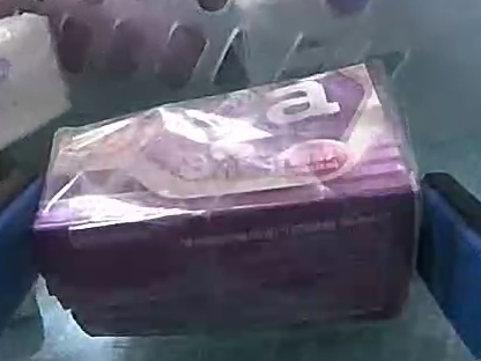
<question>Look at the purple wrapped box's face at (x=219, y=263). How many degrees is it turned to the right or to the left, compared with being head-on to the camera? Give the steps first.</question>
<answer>Normal (right, down, forward): x=0.02, y=0.55, z=-0.83
Result: 0 degrees.</answer>
